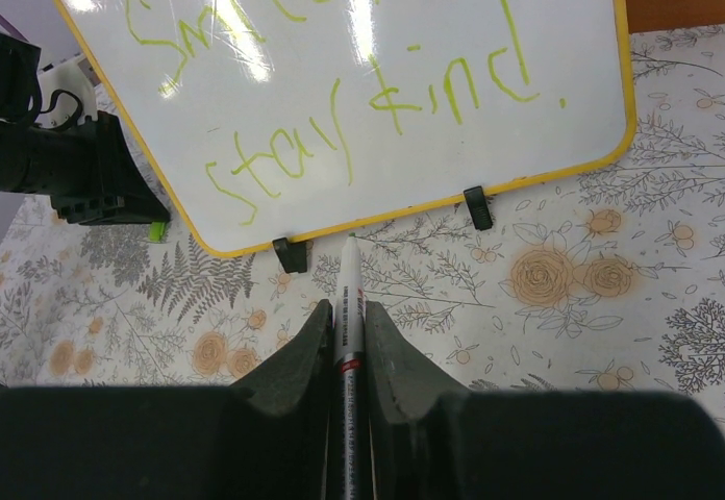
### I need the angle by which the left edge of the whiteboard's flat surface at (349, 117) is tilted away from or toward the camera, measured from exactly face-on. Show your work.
Normal (right, down, forward): (-0.22, 0.51, -0.83)
Result: 15° away from the camera

